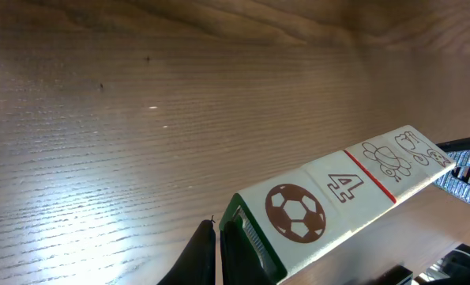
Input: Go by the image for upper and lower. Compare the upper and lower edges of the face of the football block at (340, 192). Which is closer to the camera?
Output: lower
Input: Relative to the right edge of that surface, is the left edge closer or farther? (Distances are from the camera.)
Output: closer
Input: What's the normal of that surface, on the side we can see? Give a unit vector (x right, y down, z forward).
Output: (0.26, -0.67, -0.70)
